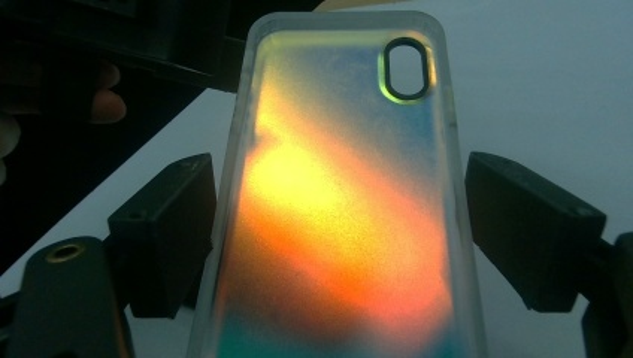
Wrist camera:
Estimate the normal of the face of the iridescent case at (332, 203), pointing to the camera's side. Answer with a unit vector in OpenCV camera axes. (-0.07, -0.30, -0.95)
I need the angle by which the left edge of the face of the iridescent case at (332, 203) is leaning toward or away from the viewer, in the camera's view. 2° away from the viewer
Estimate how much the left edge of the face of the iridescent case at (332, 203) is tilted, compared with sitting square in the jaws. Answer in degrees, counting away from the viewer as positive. 5
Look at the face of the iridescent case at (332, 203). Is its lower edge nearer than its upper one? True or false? true
